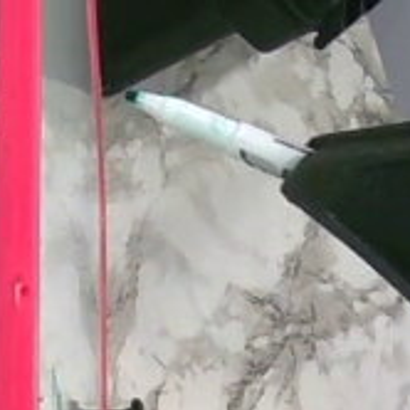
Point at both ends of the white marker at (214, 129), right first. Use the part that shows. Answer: (302, 165) and (126, 94)
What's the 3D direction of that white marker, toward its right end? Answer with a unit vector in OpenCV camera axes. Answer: [0.91, 0.38, -0.15]
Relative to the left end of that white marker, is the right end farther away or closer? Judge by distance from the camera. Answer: closer
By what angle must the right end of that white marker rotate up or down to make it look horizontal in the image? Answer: turn it 22 deg up
